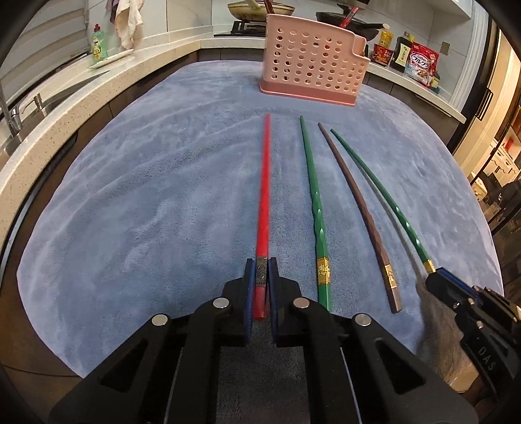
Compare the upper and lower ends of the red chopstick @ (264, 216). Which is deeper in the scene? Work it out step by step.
Ends: lower (259, 319); upper (268, 113)
Axis, upper to lower (right, down, forward): x=-0.05, y=0.80, z=-0.59
Result: The upper end
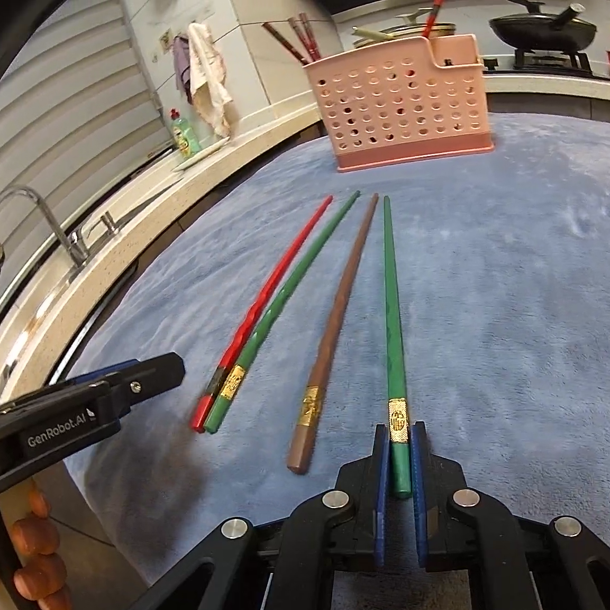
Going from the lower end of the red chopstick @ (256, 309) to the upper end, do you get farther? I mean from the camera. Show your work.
Ends: upper (332, 195); lower (195, 431)
Axis, lower to upper (right, down, forward): x=0.34, y=-0.70, z=0.63
Result: Yes
